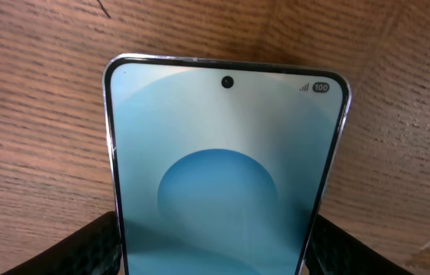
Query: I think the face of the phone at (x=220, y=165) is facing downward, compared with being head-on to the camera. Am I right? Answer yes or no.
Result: Yes
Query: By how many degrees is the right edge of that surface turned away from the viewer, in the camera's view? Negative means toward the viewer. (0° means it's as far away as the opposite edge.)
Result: 1
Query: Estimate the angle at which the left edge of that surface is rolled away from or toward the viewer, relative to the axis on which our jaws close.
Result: 0°
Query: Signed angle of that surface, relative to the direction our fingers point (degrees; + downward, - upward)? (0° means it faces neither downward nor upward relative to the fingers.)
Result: -5
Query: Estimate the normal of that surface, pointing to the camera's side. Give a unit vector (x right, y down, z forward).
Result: [0.00, 0.35, -0.94]
